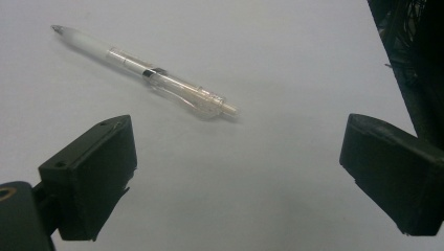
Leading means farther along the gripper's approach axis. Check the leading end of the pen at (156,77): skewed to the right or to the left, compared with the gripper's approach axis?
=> To the left.
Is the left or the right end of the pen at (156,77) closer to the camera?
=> The right end.
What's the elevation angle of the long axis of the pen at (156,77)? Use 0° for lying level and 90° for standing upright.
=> 1°.
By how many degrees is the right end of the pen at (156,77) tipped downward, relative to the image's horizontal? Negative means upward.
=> 27
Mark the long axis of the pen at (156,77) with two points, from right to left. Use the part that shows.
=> (235,117) and (52,25)
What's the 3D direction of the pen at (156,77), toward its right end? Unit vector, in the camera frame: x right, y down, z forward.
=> (0.88, 0.46, -0.15)
